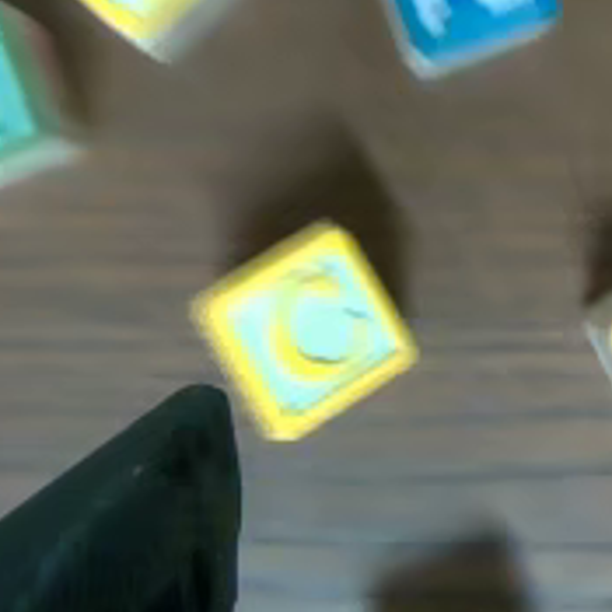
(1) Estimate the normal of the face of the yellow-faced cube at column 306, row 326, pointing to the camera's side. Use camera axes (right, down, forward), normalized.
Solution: [0.00, 0.09, -1.00]
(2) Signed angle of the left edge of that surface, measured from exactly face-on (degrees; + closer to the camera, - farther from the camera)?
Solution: 0
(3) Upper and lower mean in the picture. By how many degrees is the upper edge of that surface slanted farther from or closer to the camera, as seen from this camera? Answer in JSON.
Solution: {"direction": "closer", "degrees": 6}
